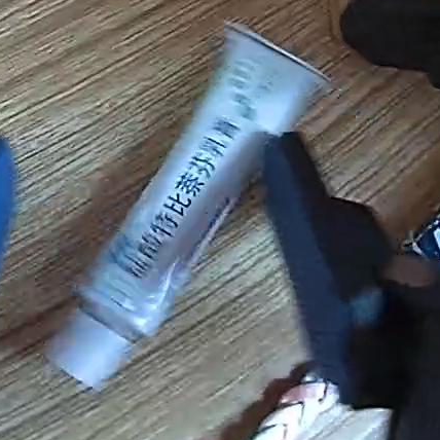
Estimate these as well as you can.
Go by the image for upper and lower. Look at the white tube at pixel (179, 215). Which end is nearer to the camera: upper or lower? lower
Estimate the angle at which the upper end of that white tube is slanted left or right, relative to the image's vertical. 32 degrees right
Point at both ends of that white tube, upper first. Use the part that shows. (279, 47) and (71, 377)
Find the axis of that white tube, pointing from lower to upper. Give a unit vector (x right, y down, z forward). (0.49, -0.84, 0.21)
